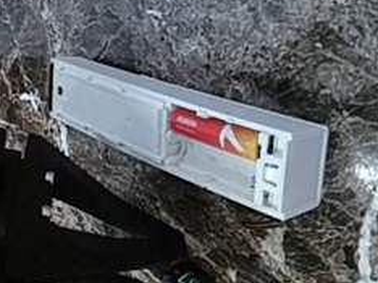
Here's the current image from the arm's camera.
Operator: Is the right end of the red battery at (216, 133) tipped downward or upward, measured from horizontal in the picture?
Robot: Down.
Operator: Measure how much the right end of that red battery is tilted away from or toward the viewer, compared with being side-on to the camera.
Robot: 44 deg toward.
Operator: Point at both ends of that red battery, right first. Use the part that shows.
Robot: (261, 148) and (171, 118)
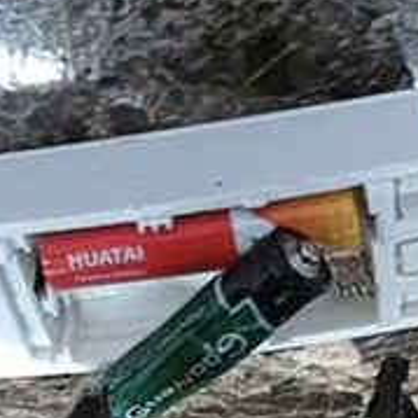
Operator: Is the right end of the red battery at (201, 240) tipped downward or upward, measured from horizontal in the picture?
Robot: Up.
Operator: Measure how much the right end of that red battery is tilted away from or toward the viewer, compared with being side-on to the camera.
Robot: 9 deg toward.
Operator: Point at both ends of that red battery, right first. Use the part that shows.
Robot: (360, 204) and (42, 272)
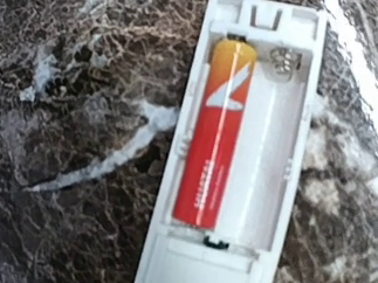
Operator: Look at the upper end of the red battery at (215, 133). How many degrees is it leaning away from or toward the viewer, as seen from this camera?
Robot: 9 deg away.
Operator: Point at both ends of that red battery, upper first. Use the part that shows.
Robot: (237, 40) and (191, 225)
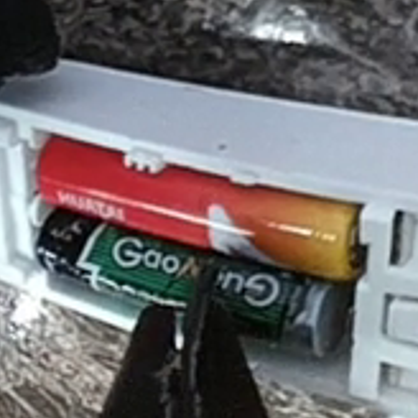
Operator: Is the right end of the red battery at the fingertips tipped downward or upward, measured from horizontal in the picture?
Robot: Down.
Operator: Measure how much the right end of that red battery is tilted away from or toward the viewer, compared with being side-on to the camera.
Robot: 28 deg toward.
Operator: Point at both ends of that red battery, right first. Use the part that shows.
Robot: (366, 248) and (36, 170)
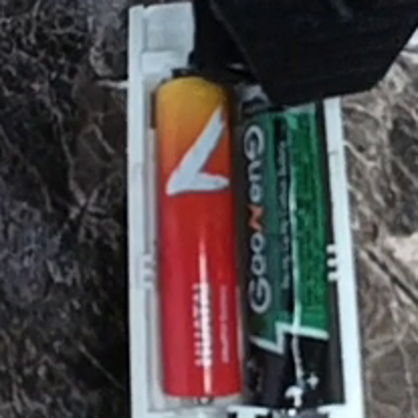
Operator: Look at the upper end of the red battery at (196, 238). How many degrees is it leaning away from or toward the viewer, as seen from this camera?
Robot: 9 deg away.
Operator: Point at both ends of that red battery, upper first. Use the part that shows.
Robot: (188, 77) and (207, 398)
